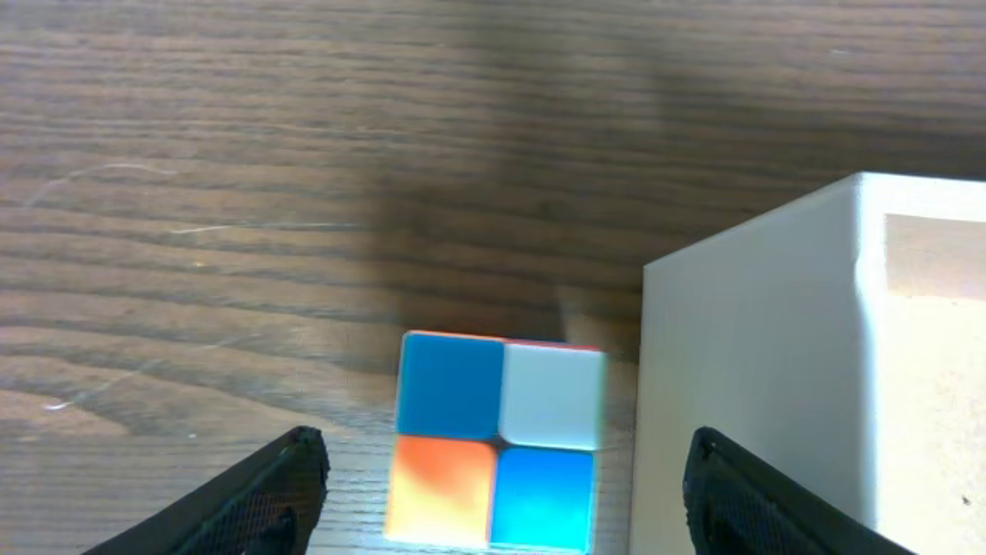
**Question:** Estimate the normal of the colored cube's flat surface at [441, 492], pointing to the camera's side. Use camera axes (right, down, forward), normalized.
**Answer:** x=0.04, y=-0.09, z=-0.99

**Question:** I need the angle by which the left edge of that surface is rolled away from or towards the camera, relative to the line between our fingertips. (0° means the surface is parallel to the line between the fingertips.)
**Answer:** towards the camera by 3 degrees

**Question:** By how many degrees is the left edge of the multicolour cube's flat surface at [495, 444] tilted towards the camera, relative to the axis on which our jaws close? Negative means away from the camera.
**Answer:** 2

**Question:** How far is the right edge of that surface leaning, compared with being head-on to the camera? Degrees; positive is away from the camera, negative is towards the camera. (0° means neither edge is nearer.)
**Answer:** 2

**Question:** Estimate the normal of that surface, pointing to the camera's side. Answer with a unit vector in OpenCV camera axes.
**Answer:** x=0.04, y=-0.11, z=-0.99

